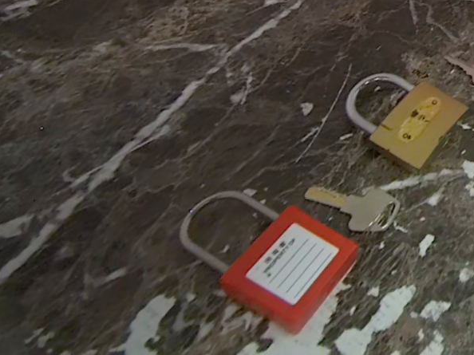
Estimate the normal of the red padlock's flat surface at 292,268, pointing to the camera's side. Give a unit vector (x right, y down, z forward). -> [-0.15, -0.42, -0.89]
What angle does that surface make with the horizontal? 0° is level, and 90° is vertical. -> 1 degree
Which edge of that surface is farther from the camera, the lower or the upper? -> Upper
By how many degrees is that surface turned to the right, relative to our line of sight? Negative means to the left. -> -7
